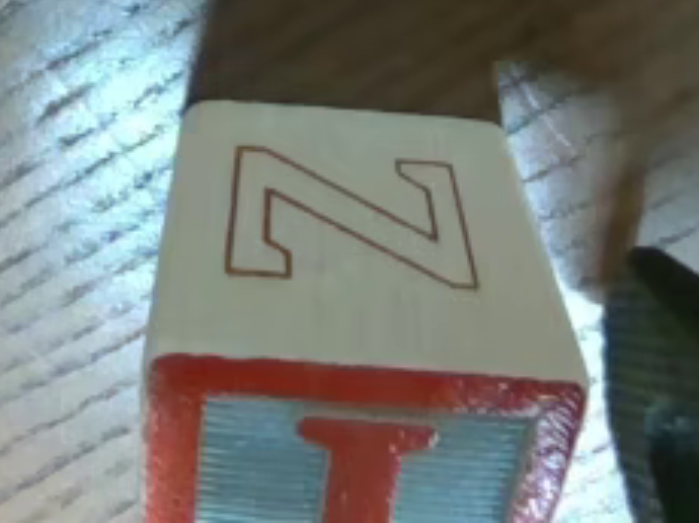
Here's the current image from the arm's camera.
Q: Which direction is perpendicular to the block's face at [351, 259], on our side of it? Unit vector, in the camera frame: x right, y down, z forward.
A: [0.14, -0.71, -0.69]
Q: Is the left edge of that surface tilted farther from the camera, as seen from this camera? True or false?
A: False
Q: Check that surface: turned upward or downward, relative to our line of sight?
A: Upward
